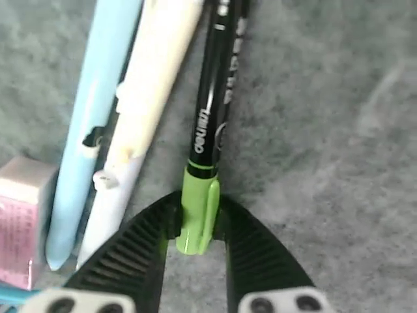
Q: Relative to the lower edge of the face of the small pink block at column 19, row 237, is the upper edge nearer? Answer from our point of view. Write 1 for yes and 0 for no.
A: 1
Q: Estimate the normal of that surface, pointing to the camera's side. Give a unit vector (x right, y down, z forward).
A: x=-0.04, y=0.48, z=-0.88
